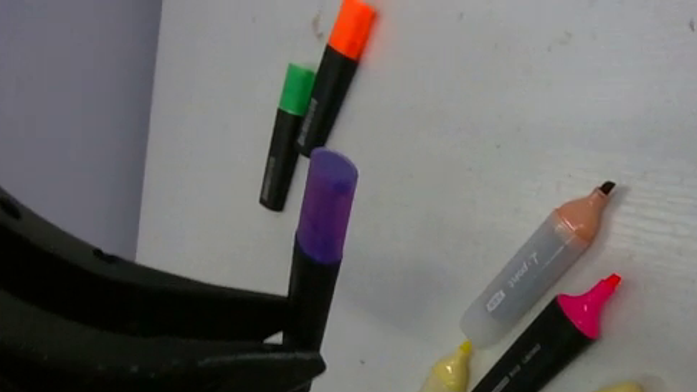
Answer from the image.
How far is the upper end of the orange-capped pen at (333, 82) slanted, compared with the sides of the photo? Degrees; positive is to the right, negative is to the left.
19

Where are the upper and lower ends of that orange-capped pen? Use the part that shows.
(361, 1) and (307, 156)

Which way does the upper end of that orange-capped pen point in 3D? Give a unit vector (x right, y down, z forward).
(0.37, -0.88, -0.28)

